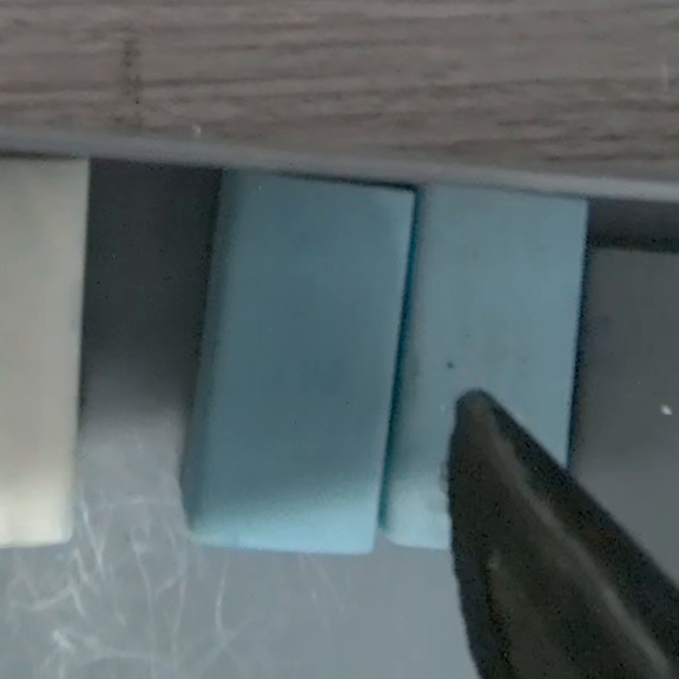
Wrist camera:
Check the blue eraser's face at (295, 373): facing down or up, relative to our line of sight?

Down.

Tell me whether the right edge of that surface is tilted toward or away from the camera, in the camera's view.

Away.

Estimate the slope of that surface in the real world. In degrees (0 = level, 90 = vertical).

3°.

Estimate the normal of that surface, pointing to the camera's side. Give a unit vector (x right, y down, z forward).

x=0.29, y=0.34, z=-0.89

